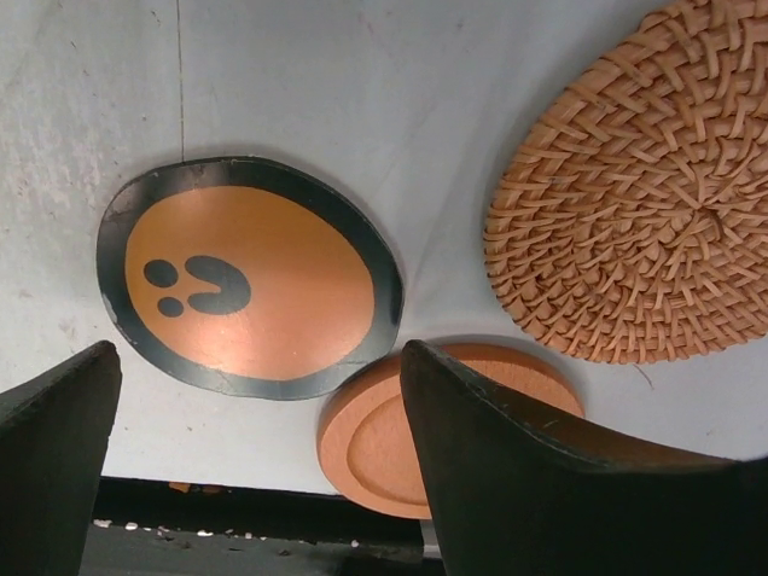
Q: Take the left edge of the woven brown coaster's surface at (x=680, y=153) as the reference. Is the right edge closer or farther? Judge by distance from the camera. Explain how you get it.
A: Normal (right, down, forward): [0.11, 0.57, -0.81]
Result: Farther
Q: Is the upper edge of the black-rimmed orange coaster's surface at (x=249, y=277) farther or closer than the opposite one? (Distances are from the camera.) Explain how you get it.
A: Normal (right, down, forward): [0.12, 0.59, -0.80]
Result: Closer
